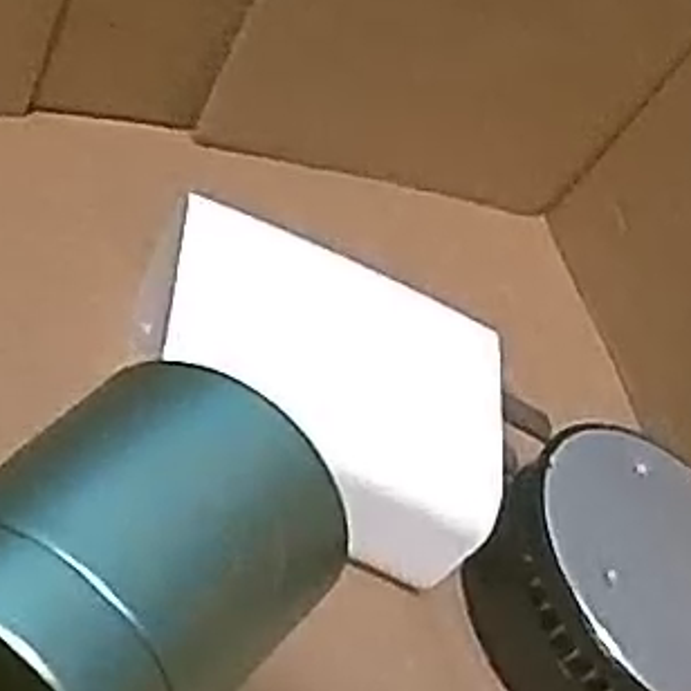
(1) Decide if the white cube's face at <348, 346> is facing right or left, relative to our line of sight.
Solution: Right
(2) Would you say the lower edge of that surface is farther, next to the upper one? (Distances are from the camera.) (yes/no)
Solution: No
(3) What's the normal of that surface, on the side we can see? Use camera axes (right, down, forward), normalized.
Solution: x=0.46, y=-0.61, z=-0.65
